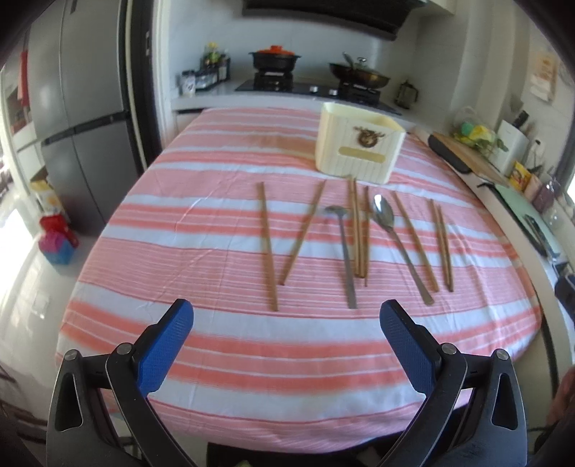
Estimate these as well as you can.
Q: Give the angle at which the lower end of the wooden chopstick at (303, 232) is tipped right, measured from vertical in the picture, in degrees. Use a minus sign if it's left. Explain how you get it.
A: Ends: lower (281, 285); upper (324, 180)
Result: -22
